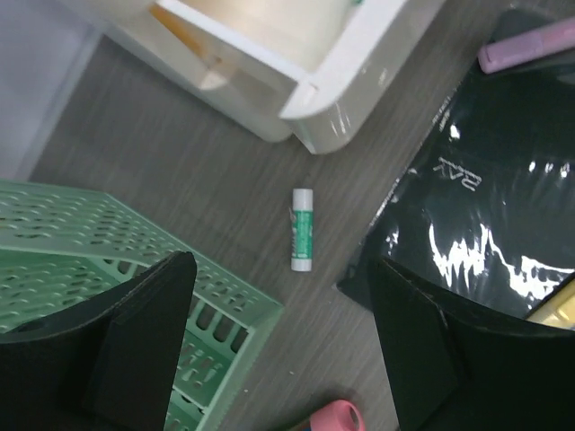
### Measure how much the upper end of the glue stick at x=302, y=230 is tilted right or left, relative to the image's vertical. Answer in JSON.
{"direction": "right", "degrees": 1}

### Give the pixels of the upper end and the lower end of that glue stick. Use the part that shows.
x=302, y=188 and x=301, y=271

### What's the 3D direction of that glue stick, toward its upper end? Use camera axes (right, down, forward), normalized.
[0.02, -1.00, 0.03]

